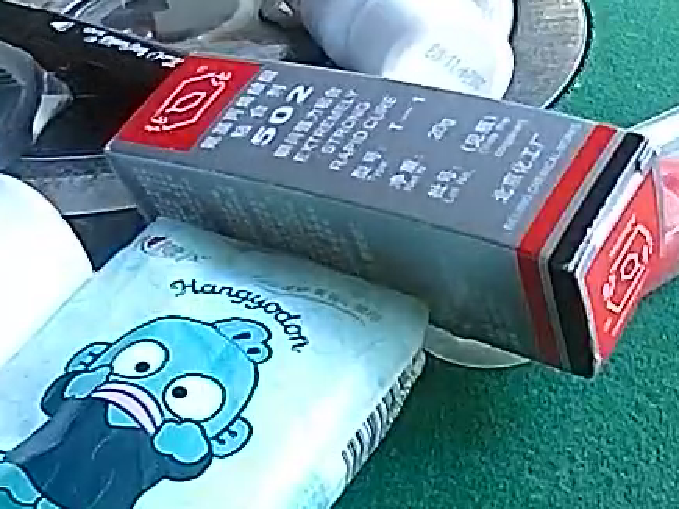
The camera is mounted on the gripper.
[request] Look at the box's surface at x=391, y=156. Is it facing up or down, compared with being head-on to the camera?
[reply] up
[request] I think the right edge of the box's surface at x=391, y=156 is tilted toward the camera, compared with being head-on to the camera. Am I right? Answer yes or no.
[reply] yes
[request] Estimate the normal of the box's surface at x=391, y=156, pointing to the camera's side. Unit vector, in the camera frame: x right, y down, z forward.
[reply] (-0.30, -0.63, -0.71)
